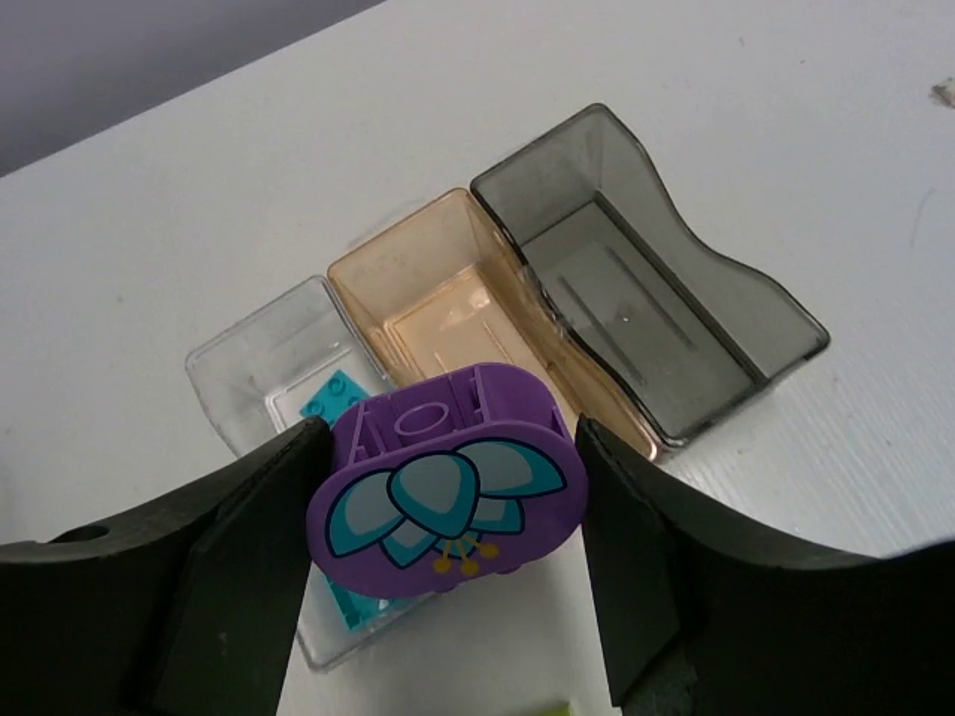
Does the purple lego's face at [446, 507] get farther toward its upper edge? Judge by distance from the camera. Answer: no
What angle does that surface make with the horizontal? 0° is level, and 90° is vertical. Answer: 42°
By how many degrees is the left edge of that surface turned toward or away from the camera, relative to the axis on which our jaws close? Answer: 6° toward
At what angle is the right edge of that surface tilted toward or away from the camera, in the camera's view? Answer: 4° away
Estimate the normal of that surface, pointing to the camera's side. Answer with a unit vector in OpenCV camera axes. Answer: [0.10, 0.31, -0.95]
